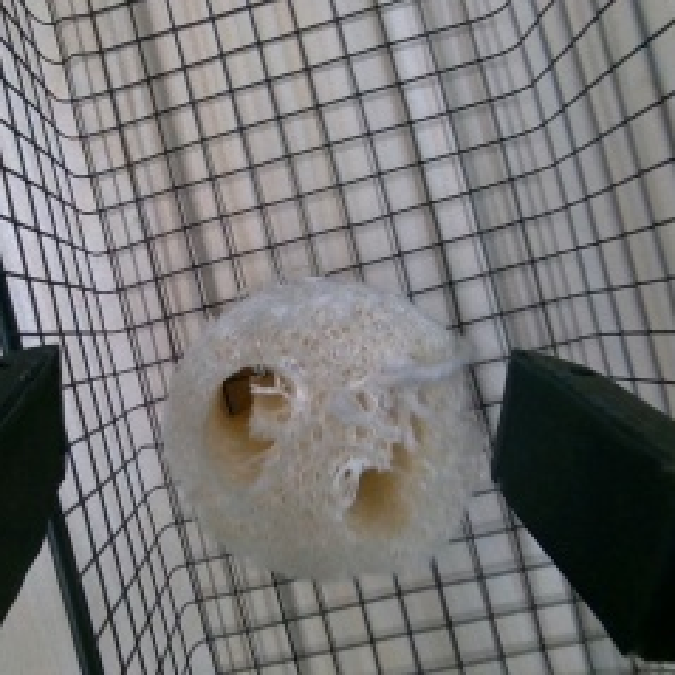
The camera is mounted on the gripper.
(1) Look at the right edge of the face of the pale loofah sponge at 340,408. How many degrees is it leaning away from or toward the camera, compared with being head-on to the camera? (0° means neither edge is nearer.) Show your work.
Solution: Normal (right, down, forward): [-0.05, 0.18, -0.98]
Result: 3° toward the camera.
